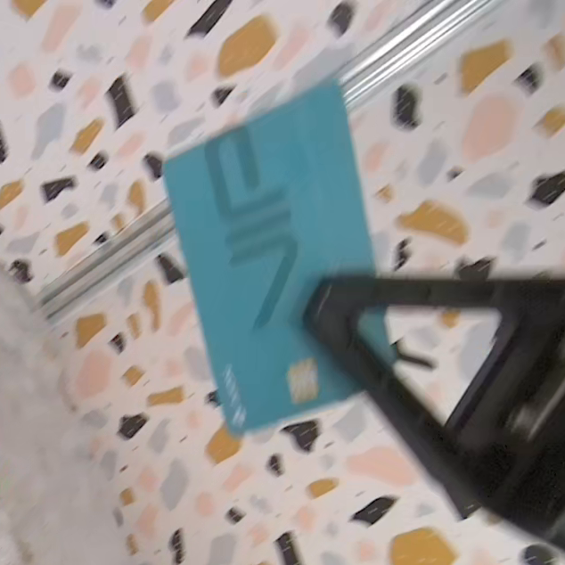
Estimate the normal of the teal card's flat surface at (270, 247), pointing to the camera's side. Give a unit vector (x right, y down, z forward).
(0.17, -0.12, -0.98)

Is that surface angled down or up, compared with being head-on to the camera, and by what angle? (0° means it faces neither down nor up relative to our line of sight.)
up by 10°

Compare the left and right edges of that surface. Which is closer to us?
the left edge

